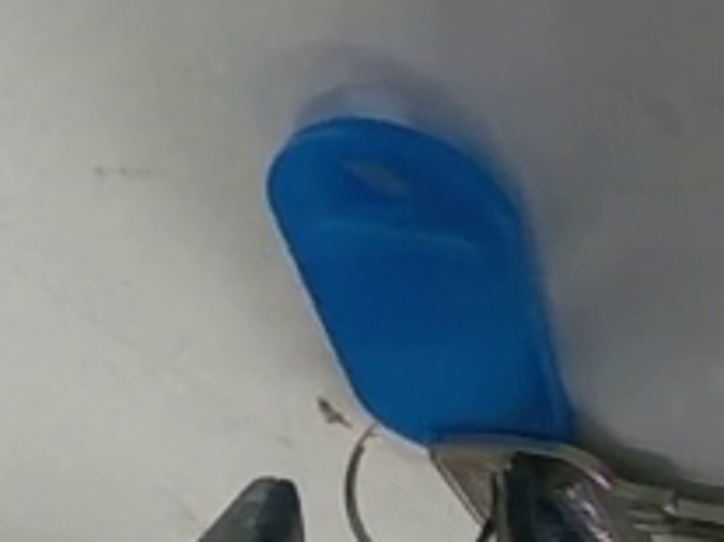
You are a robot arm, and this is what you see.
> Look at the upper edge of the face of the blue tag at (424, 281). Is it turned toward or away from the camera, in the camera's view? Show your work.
Normal (right, down, forward): (-0.42, 0.71, -0.57)
Result: toward the camera
